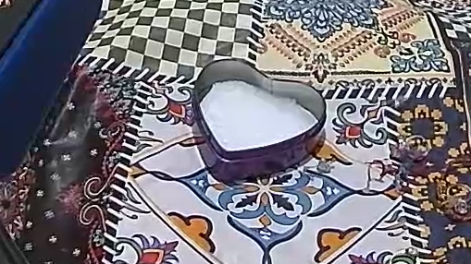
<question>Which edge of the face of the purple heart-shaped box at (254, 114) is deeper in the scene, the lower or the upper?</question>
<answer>the upper edge</answer>
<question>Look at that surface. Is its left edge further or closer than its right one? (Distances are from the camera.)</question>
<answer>closer</answer>
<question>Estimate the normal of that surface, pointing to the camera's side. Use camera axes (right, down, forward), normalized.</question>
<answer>x=0.10, y=-0.67, z=-0.73</answer>
